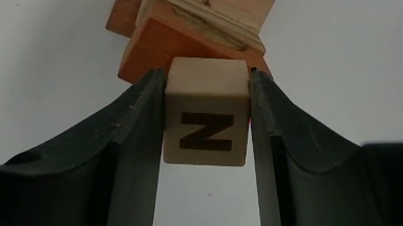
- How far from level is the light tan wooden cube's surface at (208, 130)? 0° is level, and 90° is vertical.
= 7°
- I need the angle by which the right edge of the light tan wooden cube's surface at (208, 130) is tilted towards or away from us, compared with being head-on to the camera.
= towards by 3°
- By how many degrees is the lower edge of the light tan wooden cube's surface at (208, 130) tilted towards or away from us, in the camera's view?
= away by 35°
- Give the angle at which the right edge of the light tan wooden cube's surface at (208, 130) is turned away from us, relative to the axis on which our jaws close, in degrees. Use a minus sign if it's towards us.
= -1
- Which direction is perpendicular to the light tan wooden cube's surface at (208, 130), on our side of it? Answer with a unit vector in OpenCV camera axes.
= (-0.05, 0.54, -0.84)
